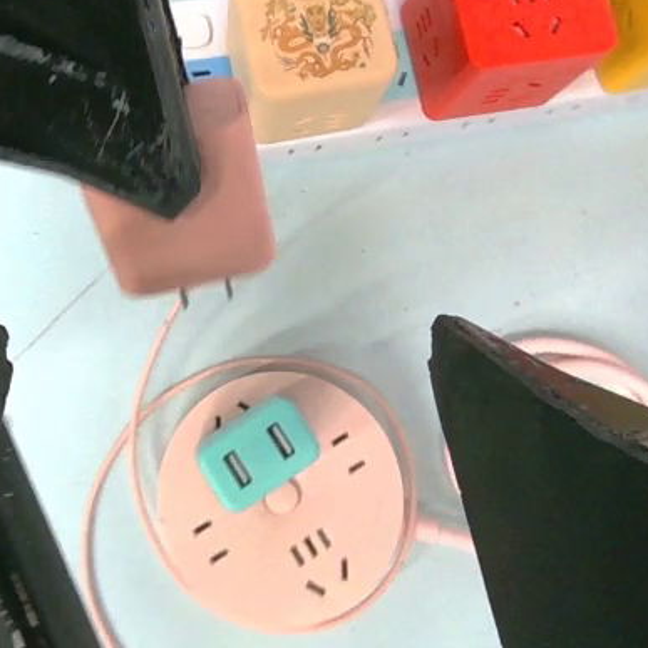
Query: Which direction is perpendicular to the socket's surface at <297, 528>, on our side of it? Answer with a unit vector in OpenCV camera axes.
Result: (0.15, -0.11, -0.98)
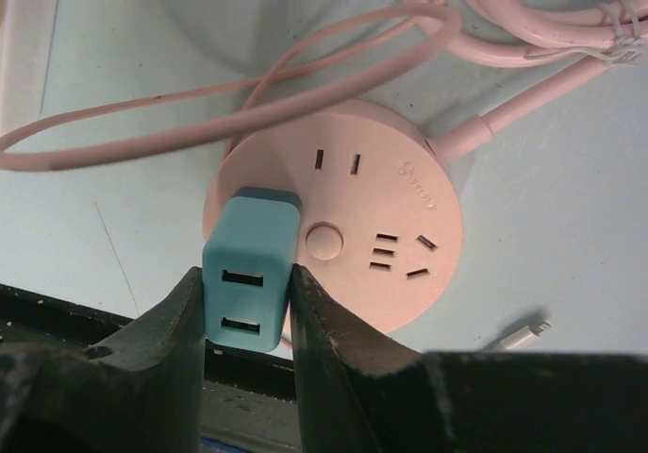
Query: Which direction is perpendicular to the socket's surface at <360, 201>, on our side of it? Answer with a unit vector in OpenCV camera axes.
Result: (-0.10, 0.41, -0.91)
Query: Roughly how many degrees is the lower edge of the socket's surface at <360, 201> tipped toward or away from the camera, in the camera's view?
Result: 21 deg away.
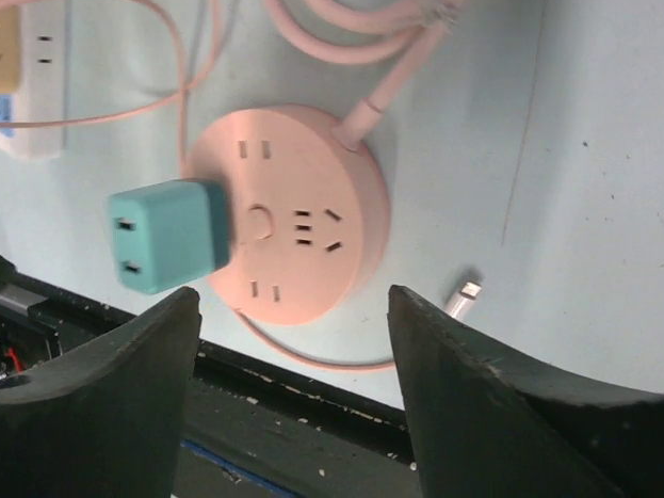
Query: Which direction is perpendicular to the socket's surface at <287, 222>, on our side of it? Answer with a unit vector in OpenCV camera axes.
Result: (-0.46, 0.28, -0.84)
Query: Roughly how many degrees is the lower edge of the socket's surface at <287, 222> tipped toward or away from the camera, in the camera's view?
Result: 16 deg away.
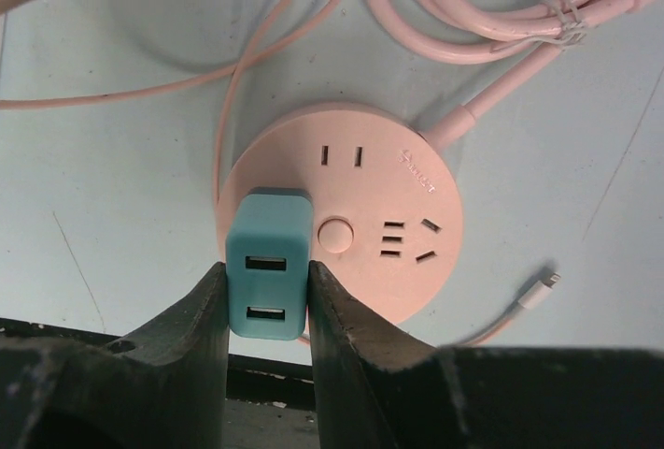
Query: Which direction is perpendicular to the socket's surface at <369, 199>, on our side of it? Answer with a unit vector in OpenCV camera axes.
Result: (0.04, 0.31, -0.95)
